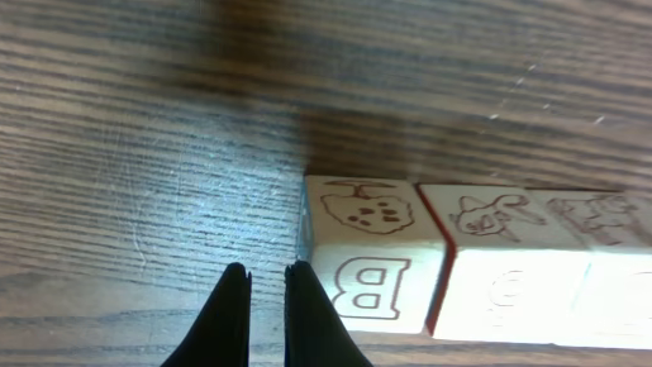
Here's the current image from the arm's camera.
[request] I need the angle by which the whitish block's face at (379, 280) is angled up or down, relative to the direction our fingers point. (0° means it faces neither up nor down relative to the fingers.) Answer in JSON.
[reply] {"direction": "up", "degrees": 5}
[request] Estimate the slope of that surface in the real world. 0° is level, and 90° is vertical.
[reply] 3 degrees
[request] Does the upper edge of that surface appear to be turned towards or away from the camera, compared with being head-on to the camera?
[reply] towards
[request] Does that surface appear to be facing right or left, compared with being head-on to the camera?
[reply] right
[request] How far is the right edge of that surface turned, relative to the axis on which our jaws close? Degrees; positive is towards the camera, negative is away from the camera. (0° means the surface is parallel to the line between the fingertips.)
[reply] 1
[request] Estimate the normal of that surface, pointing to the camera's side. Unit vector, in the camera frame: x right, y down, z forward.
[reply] (0.12, 0.46, -0.88)
